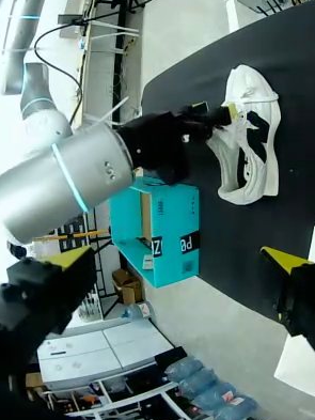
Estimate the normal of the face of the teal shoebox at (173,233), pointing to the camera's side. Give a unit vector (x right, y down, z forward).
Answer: x=0.49, y=0.19, z=-0.85
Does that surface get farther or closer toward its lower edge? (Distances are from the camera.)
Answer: Farther
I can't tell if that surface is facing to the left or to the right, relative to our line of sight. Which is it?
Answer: Right
